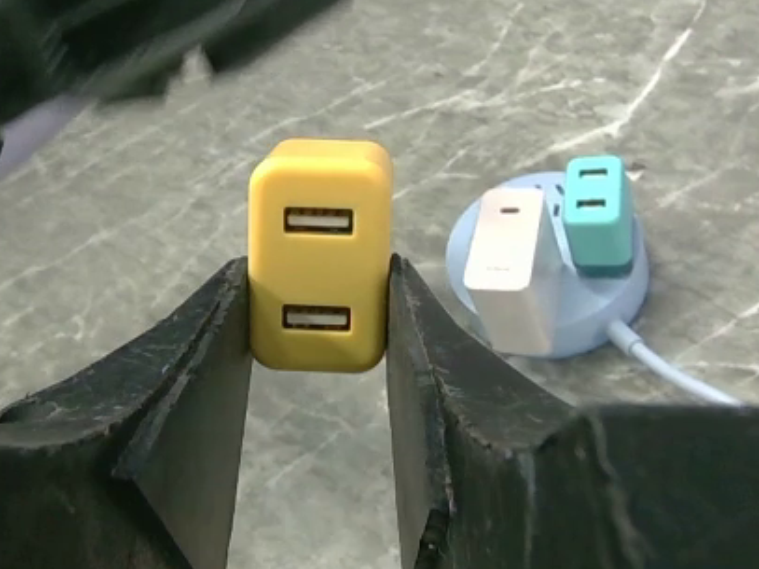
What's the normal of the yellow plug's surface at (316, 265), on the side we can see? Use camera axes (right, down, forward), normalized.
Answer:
x=0.04, y=0.28, z=-0.96
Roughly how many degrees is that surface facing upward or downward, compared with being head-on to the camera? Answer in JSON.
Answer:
{"direction": "down", "degrees": 15}
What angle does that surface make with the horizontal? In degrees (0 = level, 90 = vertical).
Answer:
56 degrees
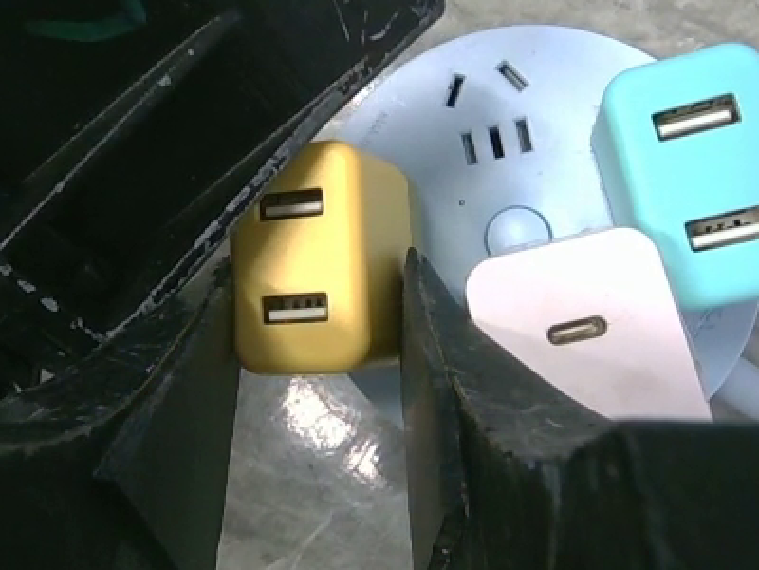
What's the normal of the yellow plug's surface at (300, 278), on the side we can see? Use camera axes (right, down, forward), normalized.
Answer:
x=-0.18, y=-0.01, z=-0.98
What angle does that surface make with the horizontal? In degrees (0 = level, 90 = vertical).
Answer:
3 degrees
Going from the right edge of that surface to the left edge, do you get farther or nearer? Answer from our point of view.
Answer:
farther
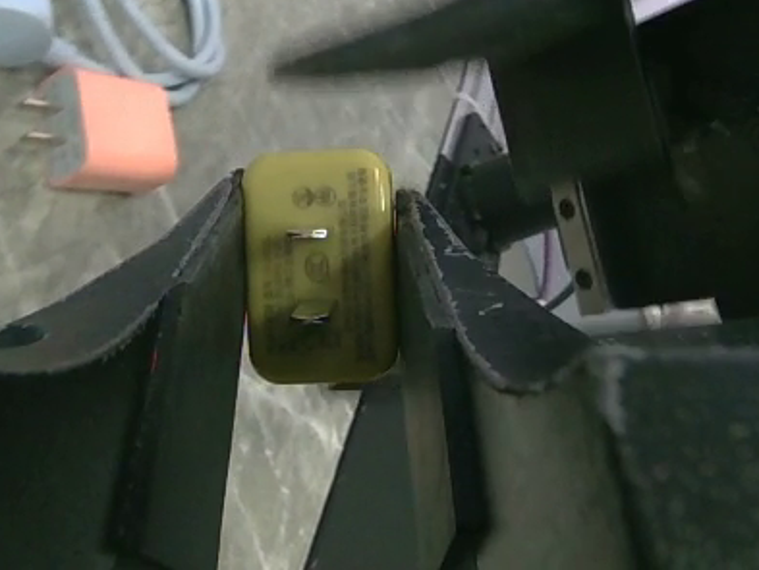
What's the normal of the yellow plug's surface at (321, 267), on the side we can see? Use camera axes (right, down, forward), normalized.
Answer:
x=0.03, y=0.03, z=-1.00
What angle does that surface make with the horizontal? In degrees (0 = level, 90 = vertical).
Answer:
57 degrees
